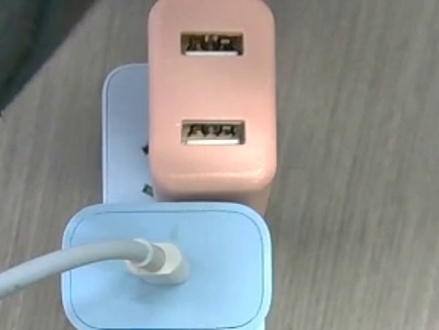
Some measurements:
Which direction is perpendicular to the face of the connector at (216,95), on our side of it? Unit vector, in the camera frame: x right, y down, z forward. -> x=-0.02, y=-0.34, z=-0.94
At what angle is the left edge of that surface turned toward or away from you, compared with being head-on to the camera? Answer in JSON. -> {"direction": "away", "degrees": 1}
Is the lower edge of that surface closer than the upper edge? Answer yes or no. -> yes
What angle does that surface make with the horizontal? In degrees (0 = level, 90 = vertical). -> 7 degrees
